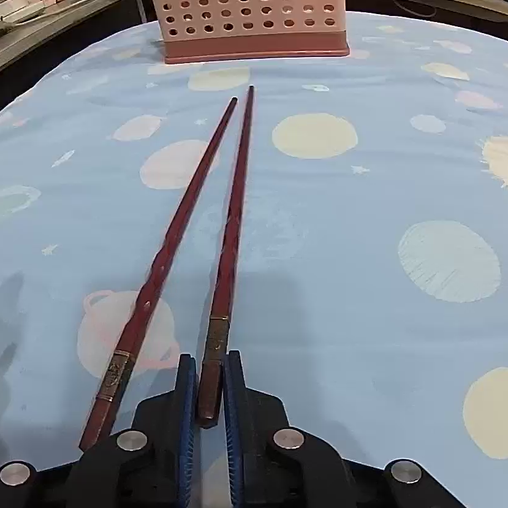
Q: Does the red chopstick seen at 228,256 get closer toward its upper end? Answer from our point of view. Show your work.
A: Ends: upper 251,86; lower 203,427
Axis, lower to upper (right, down, forward): [0.06, -0.75, 0.66]
Result: nope
